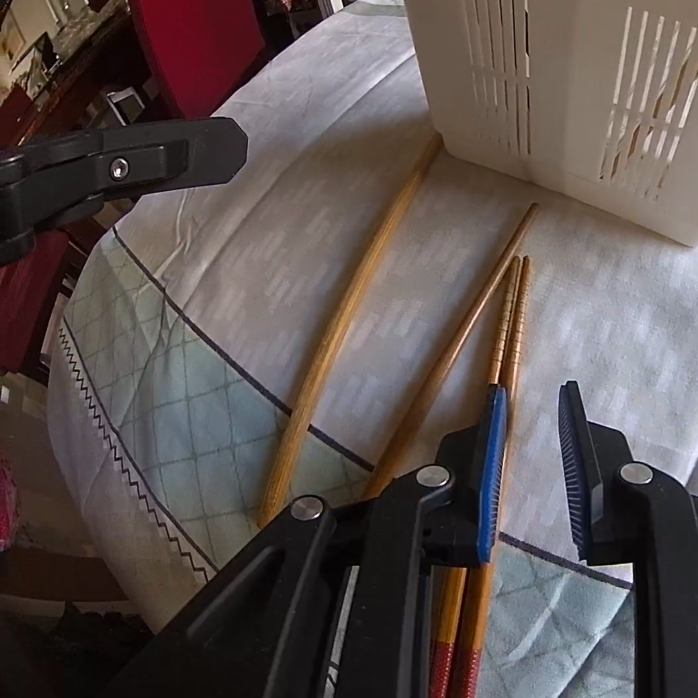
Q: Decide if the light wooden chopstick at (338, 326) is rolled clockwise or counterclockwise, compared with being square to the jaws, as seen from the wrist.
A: Clockwise
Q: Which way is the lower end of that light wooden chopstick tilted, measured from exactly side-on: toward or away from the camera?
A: Toward
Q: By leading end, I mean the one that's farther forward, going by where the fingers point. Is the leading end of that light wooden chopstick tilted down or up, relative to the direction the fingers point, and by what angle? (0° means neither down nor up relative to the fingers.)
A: Up by 51 degrees
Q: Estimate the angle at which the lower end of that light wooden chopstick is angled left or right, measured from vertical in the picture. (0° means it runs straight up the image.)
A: Left by 24 degrees
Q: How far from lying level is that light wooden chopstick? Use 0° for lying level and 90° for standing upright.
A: 0 degrees
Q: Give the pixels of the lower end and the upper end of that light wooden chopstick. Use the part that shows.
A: (264, 528) and (441, 136)
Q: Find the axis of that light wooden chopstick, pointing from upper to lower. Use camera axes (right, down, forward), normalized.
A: (-0.41, 0.90, -0.13)
